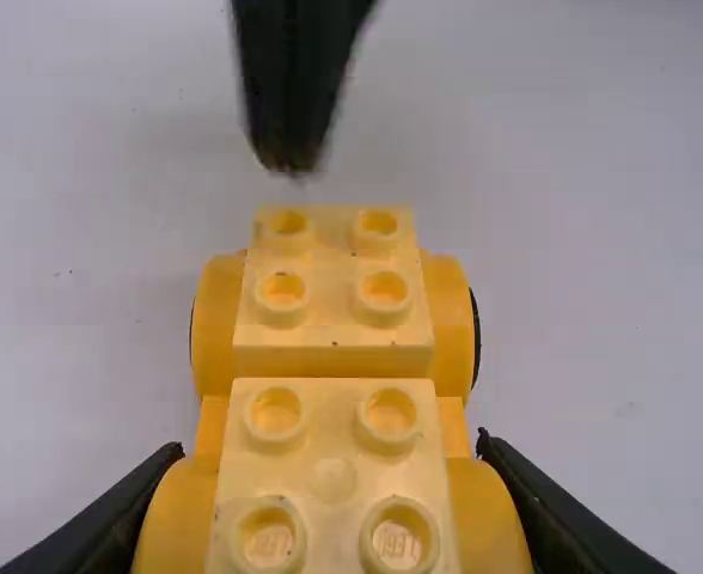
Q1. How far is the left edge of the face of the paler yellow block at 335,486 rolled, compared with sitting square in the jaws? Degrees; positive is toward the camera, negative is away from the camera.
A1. 3

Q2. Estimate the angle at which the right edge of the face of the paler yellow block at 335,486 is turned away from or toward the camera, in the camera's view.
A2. Away by 3 degrees

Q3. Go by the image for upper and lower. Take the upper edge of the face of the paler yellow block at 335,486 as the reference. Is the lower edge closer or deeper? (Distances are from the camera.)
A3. Closer

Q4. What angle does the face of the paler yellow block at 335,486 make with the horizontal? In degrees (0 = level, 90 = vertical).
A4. 3 degrees

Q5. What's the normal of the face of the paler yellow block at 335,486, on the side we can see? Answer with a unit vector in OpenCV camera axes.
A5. [0.08, -0.62, -0.78]

